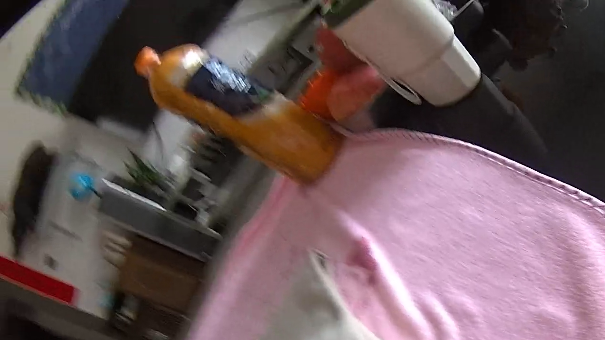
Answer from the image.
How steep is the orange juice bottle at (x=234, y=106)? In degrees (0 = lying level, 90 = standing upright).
87 deg
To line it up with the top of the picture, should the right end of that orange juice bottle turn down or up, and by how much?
Turn it up by 30 deg
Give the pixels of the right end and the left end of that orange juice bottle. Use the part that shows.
(x=329, y=166) and (x=137, y=56)
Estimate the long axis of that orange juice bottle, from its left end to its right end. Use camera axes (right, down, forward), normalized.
[0.81, 0.54, 0.25]
